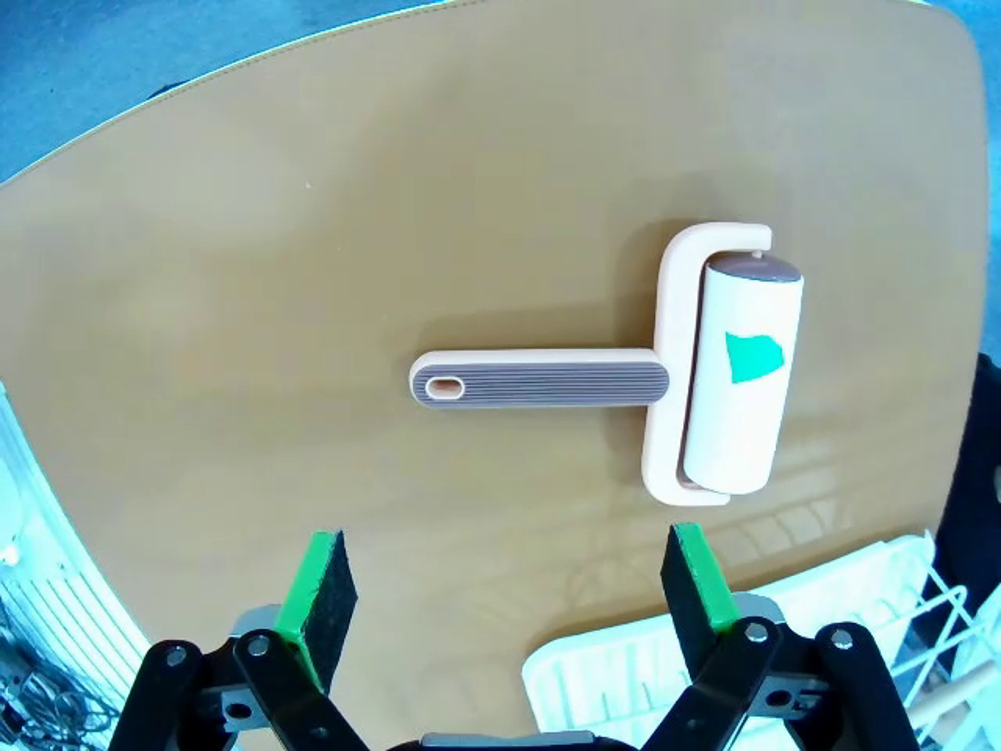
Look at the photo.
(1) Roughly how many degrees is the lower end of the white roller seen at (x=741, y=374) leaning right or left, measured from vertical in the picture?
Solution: 8° left
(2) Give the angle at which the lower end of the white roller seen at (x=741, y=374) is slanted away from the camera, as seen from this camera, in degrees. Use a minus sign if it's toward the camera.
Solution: 21
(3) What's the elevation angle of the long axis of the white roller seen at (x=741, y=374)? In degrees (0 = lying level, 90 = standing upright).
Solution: 1°
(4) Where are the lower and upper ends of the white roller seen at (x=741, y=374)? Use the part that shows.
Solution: (x=721, y=492) and (x=753, y=254)
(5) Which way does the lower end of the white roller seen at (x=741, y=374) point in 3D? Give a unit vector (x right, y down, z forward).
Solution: [0.02, 0.93, 0.37]
